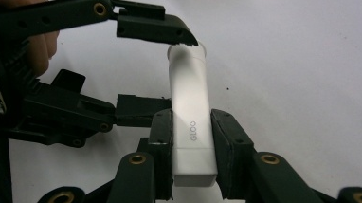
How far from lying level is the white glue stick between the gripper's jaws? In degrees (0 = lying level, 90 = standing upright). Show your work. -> Ends: upper (186, 43); lower (195, 187)
Axis, lower to upper (right, down, forward): [-0.03, -0.81, 0.59]
Up: [-0.08, -0.58, -0.81]
Result: 1 degree.
